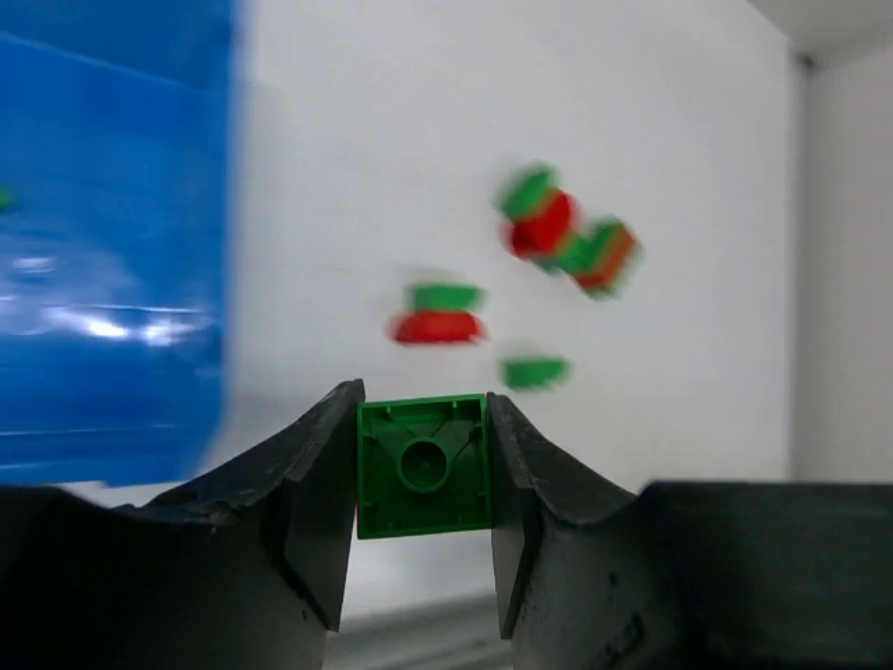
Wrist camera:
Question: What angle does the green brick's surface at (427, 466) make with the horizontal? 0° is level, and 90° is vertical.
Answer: 36 degrees

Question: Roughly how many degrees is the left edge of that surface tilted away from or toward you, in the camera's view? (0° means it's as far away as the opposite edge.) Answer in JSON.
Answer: {"direction": "none", "degrees": 0}

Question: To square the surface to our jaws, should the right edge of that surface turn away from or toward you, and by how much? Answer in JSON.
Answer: {"turn": "toward", "degrees": 2}

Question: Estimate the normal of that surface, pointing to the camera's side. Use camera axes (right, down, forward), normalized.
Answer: (0.03, -0.31, -0.95)

